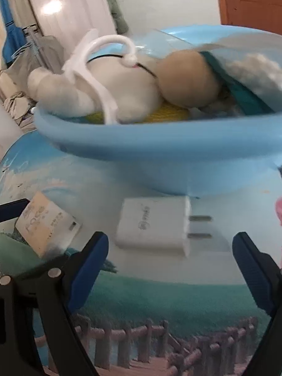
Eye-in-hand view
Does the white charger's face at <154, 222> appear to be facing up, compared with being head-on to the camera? yes
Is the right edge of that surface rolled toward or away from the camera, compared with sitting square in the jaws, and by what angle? toward the camera by 10 degrees
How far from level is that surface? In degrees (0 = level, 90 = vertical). 3 degrees
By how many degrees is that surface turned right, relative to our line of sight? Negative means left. -15
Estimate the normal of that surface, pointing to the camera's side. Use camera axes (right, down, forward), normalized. (-0.29, -0.53, -0.79)
